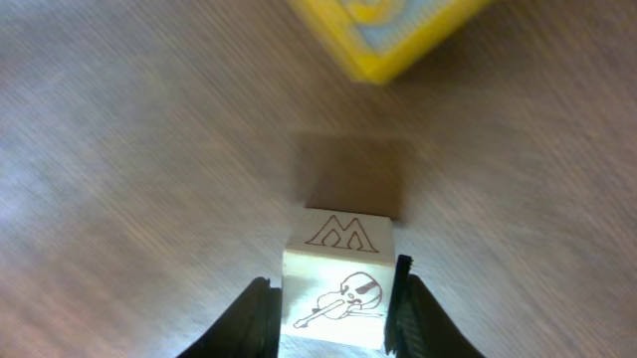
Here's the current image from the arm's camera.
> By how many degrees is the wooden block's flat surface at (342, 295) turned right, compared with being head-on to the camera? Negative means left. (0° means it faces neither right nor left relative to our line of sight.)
-7
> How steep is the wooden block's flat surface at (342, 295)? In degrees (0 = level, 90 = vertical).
6 deg.
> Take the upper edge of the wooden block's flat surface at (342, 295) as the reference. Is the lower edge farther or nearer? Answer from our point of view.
Farther.
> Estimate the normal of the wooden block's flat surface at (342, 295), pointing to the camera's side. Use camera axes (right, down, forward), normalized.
[-0.17, 0.22, -0.96]
